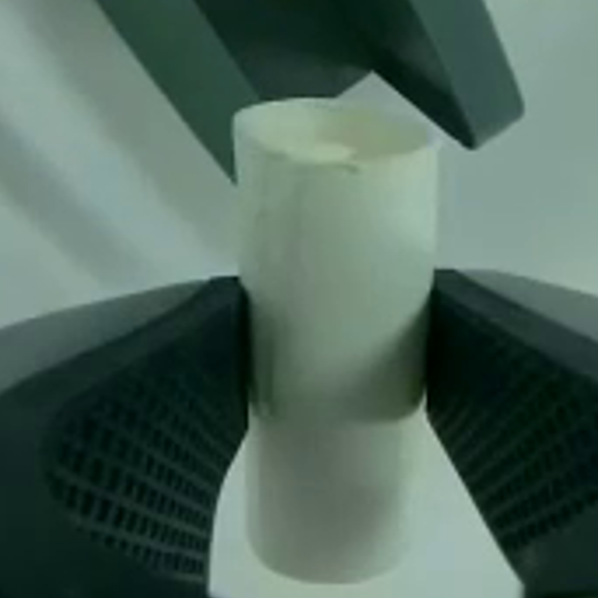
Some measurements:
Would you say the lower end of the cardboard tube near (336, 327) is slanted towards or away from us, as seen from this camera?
away from us

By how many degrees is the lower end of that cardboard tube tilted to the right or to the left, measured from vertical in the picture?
2 degrees to the left

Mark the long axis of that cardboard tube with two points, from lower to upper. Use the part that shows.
(327, 583) and (340, 99)

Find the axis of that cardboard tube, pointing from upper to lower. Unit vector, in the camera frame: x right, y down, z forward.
x=0.00, y=0.84, z=0.55

